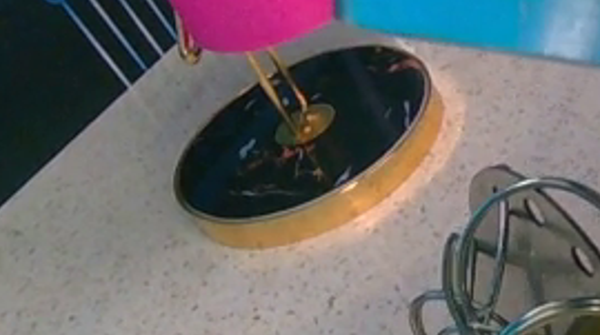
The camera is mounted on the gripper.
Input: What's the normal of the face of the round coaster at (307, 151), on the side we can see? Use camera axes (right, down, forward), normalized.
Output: [-0.44, -0.70, -0.56]
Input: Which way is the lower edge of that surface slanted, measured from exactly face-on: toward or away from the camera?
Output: toward
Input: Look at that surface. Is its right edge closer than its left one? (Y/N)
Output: Y
